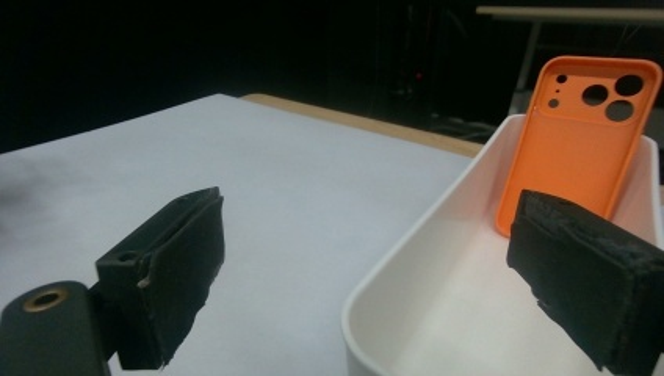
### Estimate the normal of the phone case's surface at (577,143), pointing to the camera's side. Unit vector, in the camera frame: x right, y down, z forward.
(-0.54, -0.03, -0.84)

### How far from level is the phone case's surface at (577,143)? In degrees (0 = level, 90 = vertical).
61 deg

